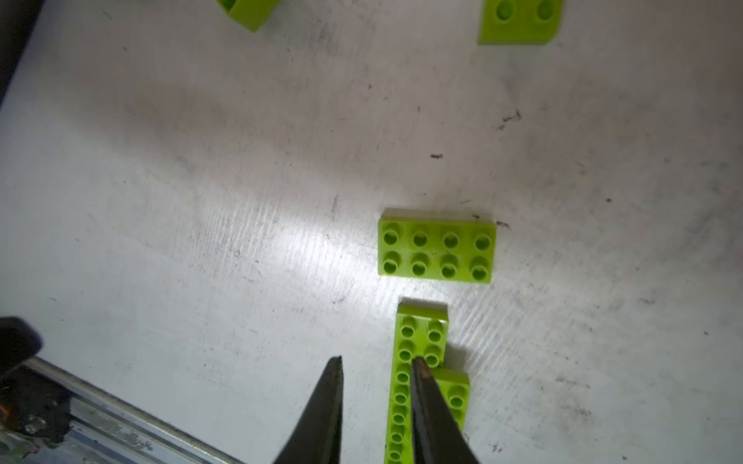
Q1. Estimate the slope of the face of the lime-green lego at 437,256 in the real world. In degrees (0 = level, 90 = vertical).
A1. 1°.

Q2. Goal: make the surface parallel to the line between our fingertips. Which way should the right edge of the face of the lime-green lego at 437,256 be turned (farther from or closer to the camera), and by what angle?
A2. Turn it farther from the camera by 8°.

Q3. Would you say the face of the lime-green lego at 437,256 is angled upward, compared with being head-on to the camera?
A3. No.

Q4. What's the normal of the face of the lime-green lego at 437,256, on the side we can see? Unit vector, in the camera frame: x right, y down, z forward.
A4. (-0.17, 0.28, -0.95)

